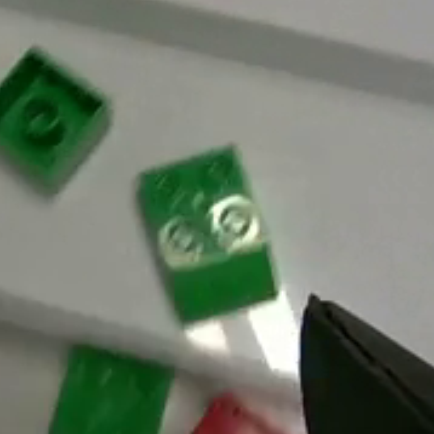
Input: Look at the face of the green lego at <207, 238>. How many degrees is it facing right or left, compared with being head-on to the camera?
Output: Right by 3°
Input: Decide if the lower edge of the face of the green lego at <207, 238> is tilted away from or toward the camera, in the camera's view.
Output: Toward the camera
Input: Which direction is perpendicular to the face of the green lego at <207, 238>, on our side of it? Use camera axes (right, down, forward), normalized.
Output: (0.05, -0.29, -0.95)
